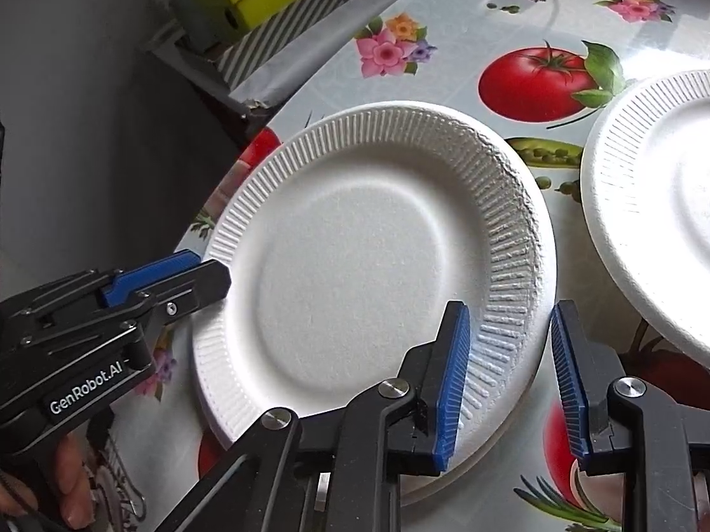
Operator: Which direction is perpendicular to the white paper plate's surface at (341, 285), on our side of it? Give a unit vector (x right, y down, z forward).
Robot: x=-0.49, y=-0.40, z=-0.78
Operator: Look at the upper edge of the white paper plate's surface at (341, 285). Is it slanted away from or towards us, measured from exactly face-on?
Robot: away
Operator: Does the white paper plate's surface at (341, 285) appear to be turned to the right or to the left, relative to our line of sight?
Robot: left
